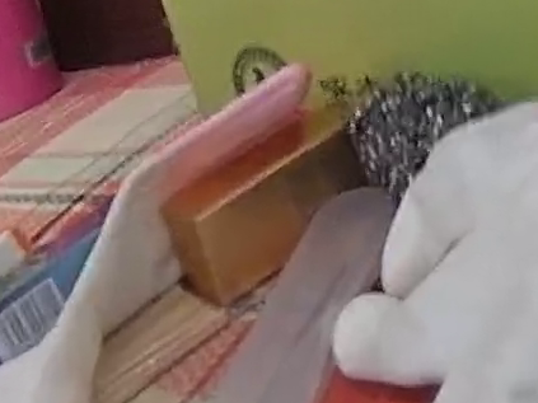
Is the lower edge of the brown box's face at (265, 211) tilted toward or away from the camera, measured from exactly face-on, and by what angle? Away from the camera by 1 degree.
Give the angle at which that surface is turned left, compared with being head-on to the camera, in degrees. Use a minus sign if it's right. -30
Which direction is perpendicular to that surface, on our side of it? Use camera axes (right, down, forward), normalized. x=0.50, y=0.01, z=-0.86
